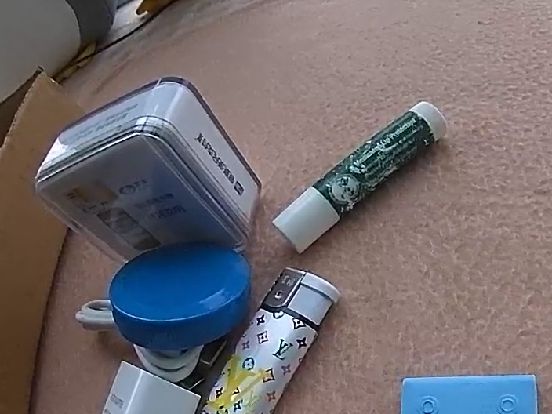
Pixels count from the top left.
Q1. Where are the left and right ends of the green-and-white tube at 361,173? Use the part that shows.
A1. 285,238 and 441,113

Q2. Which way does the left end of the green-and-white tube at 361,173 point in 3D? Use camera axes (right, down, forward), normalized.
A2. [-0.75, 0.66, -0.06]

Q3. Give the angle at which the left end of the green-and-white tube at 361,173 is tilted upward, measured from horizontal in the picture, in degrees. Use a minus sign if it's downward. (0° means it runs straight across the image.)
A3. -39

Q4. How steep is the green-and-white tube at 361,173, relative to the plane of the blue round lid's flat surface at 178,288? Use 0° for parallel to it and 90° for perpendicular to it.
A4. 36 degrees.

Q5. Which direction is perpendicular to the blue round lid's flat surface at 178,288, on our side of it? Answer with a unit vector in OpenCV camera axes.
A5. [0.03, -0.89, -0.45]

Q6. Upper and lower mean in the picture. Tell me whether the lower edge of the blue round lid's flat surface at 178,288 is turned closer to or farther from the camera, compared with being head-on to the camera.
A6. Closer.

